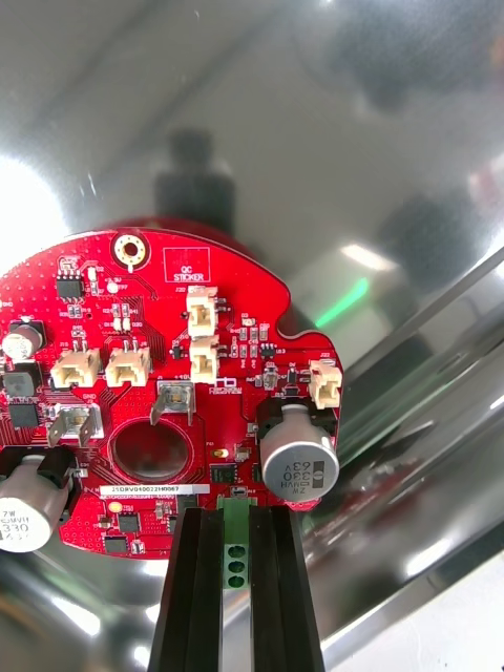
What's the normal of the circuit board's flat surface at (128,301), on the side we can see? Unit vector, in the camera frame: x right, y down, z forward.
(0.09, 0.37, -0.93)
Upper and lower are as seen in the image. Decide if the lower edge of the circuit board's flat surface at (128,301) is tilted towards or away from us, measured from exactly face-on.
away
